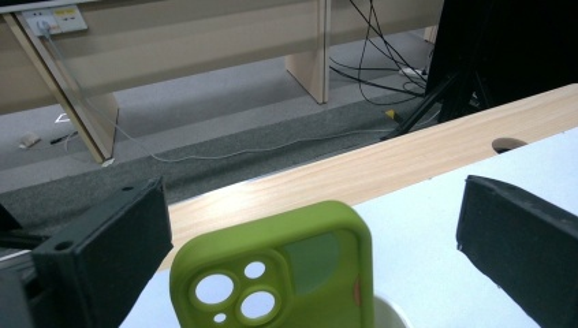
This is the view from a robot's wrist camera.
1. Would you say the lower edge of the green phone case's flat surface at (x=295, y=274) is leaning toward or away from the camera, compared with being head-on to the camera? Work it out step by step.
Normal (right, down, forward): (0.30, 0.32, -0.90)
Result: Away
